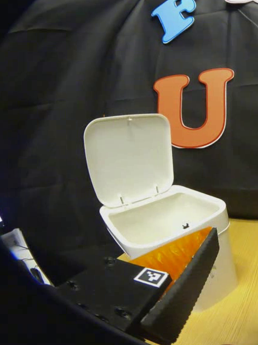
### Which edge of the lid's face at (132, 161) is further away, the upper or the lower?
lower

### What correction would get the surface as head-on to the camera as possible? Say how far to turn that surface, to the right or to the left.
turn it left by 25°

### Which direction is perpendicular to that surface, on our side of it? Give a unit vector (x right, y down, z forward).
x=0.40, y=0.23, z=-0.89

